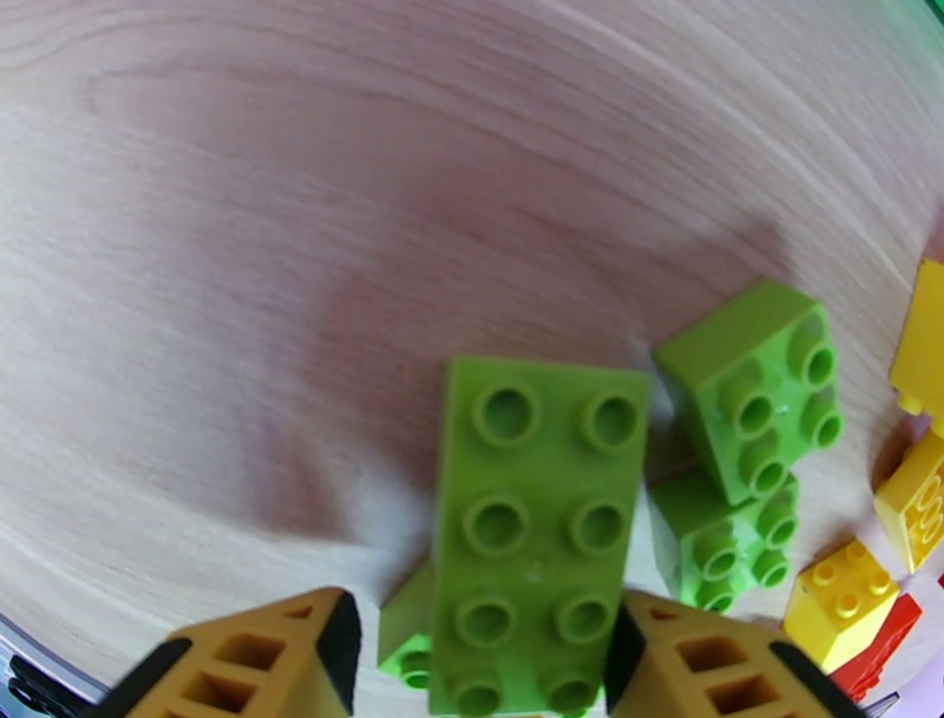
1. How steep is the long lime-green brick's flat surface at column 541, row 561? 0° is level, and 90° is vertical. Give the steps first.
Normal (right, down, forward): x=0.07, y=0.05, z=-1.00
Up: x=0.08, y=0.37, z=-0.93
Result: 18 degrees
